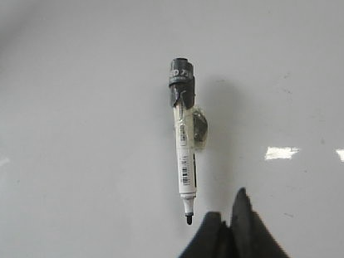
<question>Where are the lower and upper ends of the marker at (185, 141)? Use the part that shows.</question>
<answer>(188, 224) and (181, 58)</answer>
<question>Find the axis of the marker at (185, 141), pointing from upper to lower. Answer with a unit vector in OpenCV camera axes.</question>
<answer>(0.04, 0.99, -0.09)</answer>
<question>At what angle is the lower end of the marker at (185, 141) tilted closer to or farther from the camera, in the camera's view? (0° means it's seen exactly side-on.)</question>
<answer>closer to the camera by 4 degrees</answer>
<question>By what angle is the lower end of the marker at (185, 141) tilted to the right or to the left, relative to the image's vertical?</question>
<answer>to the right by 3 degrees</answer>
